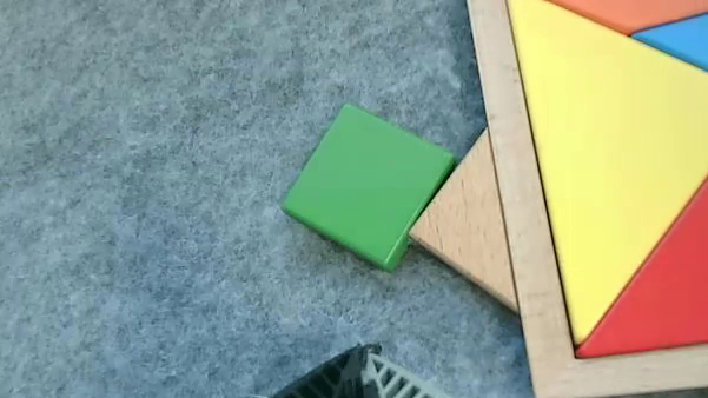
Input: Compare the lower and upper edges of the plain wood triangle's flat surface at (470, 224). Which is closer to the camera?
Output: the lower edge
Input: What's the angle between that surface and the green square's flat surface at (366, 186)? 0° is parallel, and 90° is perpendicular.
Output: 1°
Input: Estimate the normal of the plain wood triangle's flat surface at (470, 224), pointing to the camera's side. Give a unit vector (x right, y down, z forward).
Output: (-0.26, -0.31, -0.92)
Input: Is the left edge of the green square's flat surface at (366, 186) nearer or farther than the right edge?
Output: farther
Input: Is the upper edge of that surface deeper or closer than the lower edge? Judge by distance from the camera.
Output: deeper
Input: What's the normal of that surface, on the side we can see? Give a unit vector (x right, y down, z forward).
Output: (-0.27, -0.31, -0.91)
